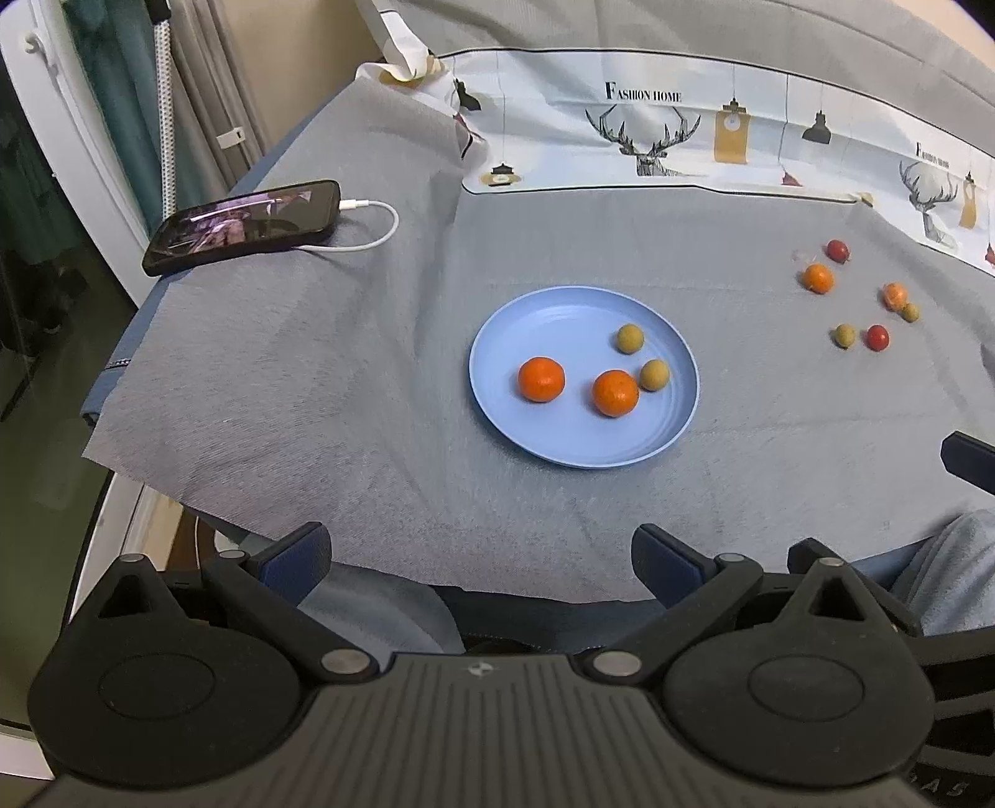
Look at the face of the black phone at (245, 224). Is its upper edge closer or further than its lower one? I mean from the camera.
further
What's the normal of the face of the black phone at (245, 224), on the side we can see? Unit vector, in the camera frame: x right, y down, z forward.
x=0.09, y=-0.53, z=-0.84
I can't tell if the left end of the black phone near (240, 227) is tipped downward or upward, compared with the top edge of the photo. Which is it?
down
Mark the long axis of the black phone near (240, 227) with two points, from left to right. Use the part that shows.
(140, 254) and (342, 208)
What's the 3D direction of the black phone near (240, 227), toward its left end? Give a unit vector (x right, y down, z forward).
x=-0.97, y=0.14, z=-0.20
